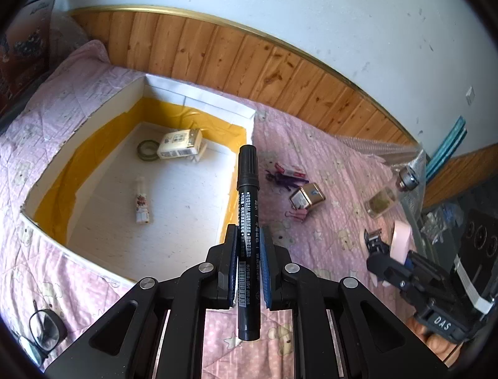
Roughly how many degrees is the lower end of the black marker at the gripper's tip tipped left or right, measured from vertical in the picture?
1° right
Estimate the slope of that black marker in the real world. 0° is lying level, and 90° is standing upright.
13°
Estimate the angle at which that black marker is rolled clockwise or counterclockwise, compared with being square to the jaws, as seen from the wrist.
1° counterclockwise
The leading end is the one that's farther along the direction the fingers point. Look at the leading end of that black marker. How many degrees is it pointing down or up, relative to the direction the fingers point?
50° up
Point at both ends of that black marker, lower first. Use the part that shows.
(249,340) and (247,145)
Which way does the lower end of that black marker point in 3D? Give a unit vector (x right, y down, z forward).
x=0.01, y=0.93, z=-0.37
